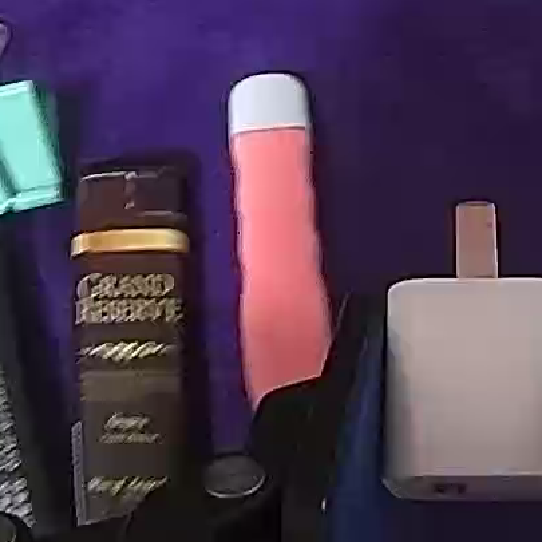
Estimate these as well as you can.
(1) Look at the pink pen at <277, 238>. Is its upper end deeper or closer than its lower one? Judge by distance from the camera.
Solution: Deeper
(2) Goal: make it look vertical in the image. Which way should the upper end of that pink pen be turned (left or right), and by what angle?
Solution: Turn it right by 3°
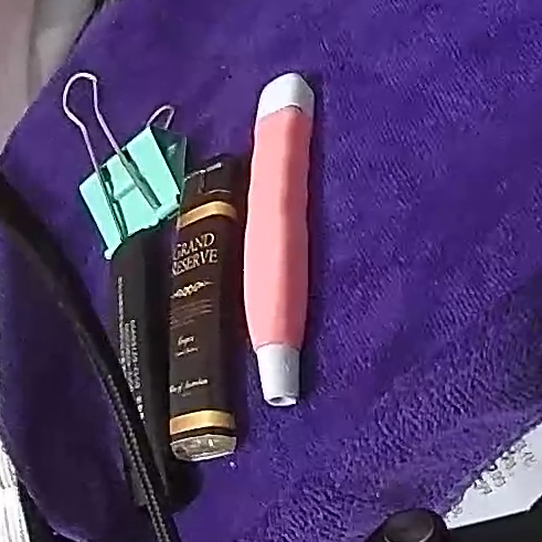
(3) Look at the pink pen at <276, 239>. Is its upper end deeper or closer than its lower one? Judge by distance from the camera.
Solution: Deeper
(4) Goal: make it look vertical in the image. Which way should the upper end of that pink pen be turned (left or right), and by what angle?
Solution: Turn it left by 1°
